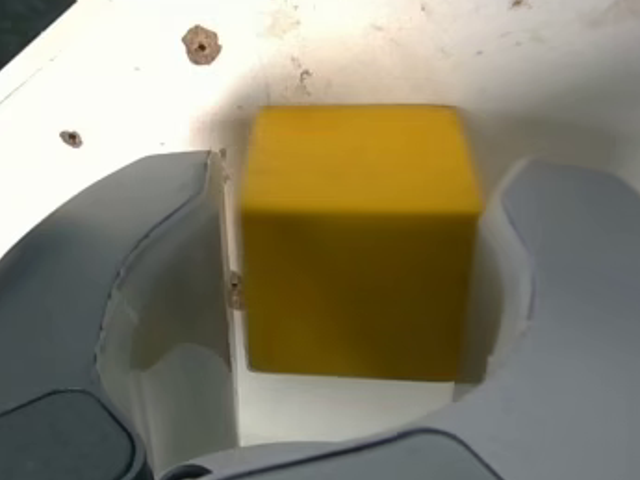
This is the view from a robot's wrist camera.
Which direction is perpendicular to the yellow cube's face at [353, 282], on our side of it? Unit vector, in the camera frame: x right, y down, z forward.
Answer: x=-0.07, y=0.47, z=-0.88
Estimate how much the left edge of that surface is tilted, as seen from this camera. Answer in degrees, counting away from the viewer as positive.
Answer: 2
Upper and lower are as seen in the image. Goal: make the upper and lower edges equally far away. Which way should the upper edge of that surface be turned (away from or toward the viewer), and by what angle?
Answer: Turn it away from the viewer by 31°
